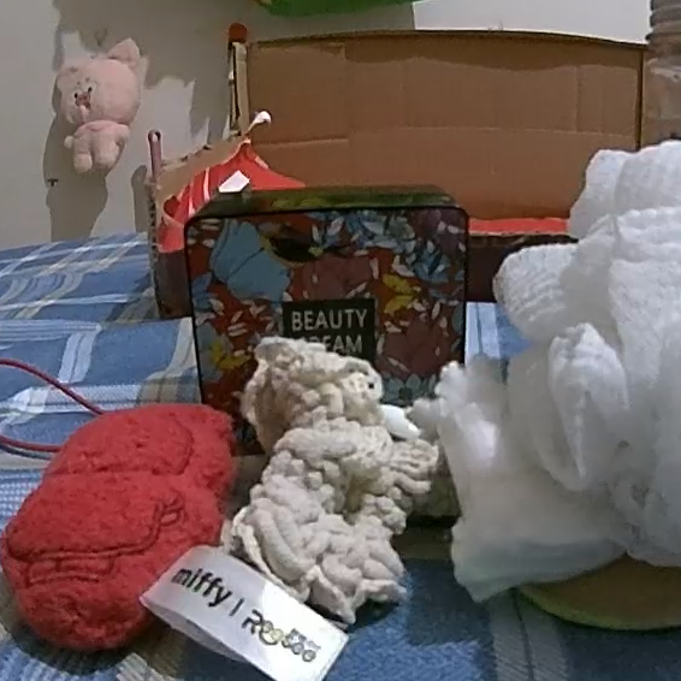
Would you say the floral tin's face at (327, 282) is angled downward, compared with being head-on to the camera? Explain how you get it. Normal (right, down, forward): (0.01, 0.32, -0.95)
Result: Yes
